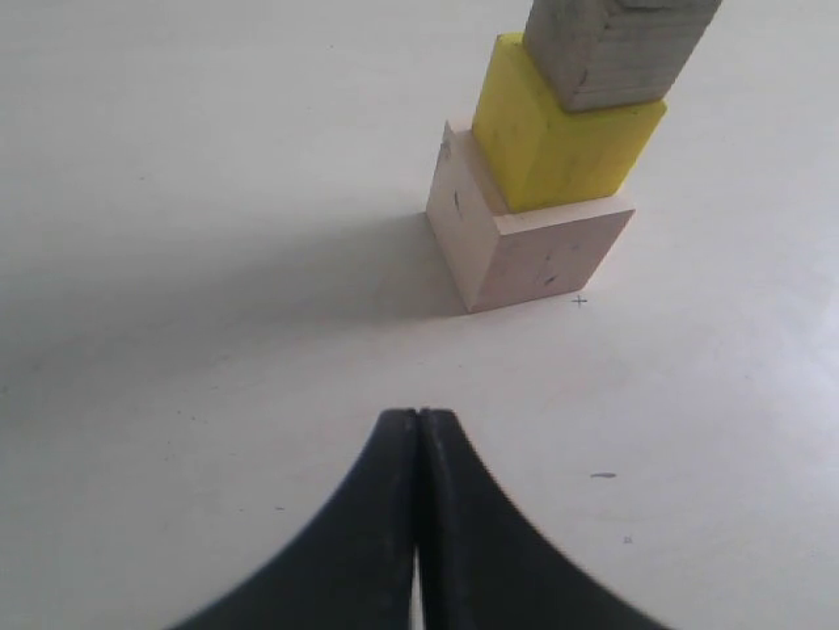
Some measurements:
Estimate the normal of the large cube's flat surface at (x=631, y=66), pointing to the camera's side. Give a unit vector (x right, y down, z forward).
(0.29, 0.85, -0.44)
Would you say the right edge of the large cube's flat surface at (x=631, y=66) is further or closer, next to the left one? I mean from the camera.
Further.
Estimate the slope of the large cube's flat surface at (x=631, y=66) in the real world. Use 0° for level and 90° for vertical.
89 degrees.
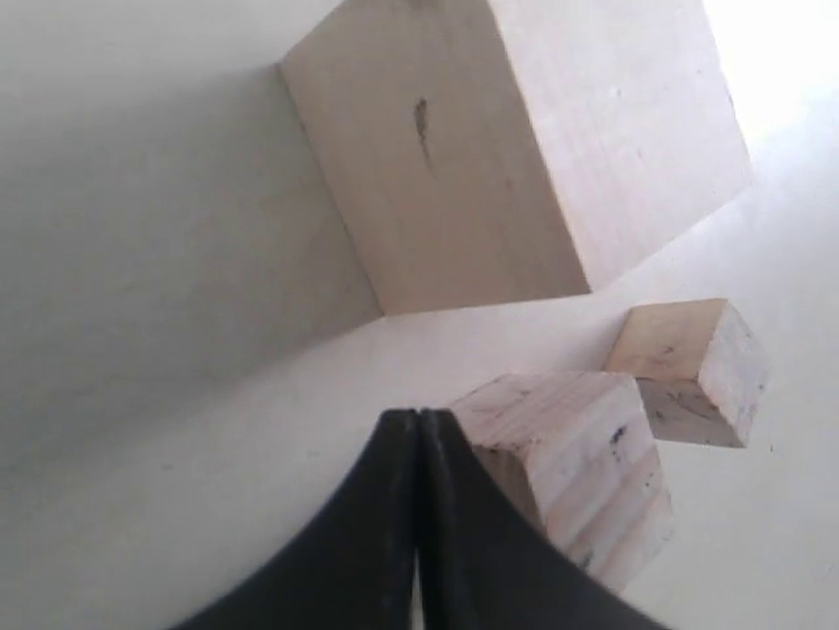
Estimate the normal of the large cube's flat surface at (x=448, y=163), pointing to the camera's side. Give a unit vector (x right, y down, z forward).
(-0.72, 0.41, -0.56)
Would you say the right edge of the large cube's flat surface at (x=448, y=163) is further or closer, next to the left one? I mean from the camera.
Closer.
